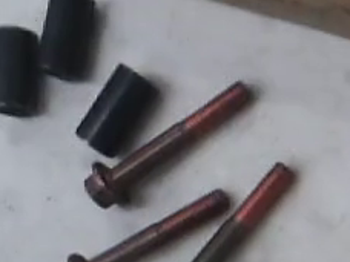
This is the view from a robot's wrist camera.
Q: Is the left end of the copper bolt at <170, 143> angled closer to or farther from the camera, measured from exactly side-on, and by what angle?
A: farther by 12 degrees
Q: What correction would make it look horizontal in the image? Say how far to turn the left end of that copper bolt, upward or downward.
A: turn it up by 34 degrees
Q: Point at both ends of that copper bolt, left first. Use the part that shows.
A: <91, 197> and <249, 88>
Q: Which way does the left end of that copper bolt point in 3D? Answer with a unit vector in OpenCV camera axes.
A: x=-0.81, y=0.55, z=0.20
